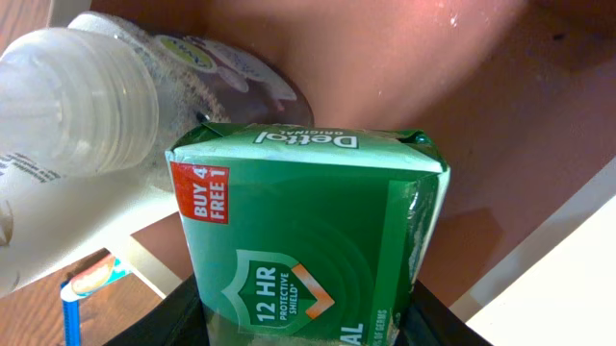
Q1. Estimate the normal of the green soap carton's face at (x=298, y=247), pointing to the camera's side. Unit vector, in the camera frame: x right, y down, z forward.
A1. [-0.08, 0.35, -0.93]

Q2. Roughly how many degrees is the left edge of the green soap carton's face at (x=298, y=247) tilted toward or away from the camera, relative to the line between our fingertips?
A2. 5 degrees away from the camera

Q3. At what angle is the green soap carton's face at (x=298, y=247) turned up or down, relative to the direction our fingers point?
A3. 4 degrees up

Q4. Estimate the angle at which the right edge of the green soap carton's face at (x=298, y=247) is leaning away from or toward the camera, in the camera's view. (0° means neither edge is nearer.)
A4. 7 degrees toward the camera

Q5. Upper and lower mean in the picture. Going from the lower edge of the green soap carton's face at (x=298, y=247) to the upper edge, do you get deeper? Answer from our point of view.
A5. no

